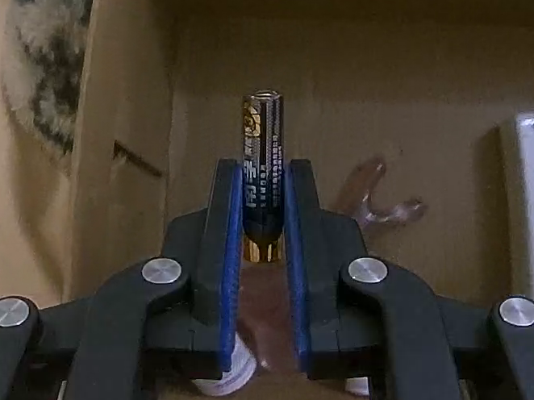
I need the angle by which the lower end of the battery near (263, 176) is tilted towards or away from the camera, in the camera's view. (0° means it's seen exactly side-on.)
6° away.
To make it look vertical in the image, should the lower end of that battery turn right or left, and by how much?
0°.
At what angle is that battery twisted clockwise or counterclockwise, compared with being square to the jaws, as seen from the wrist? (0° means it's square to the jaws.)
0°.
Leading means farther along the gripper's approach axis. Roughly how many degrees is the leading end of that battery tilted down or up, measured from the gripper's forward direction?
65° up.
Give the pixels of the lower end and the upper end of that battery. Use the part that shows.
(263, 262) and (263, 90)
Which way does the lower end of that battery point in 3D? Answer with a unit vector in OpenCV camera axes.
[0.00, 0.99, 0.15]
